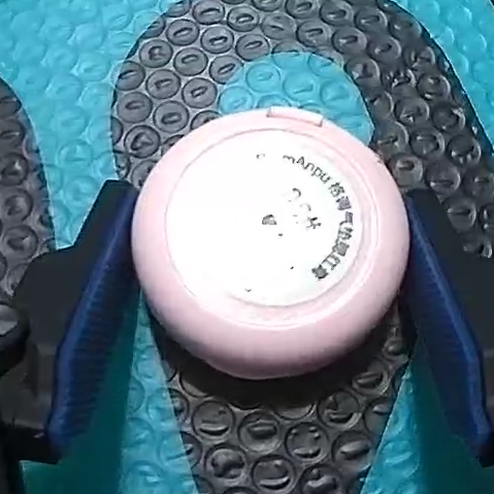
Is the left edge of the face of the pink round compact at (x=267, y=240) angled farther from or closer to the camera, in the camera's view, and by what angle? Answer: 3° closer
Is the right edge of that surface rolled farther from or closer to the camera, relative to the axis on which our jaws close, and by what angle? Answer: 2° farther
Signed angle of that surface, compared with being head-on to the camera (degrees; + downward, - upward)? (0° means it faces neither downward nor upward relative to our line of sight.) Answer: -19
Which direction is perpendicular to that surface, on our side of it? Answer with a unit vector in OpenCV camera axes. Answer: x=0.02, y=-0.32, z=-0.95
